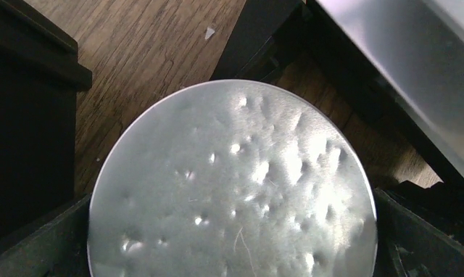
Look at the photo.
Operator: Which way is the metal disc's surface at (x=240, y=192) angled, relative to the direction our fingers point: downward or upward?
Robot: Up.
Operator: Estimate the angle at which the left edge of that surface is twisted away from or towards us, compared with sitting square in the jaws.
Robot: 1° towards.
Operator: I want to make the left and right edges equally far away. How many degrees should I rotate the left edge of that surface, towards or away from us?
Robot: Turn it 2° away from us.
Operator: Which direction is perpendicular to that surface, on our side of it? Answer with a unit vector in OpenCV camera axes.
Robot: x=0.00, y=-0.15, z=-0.99
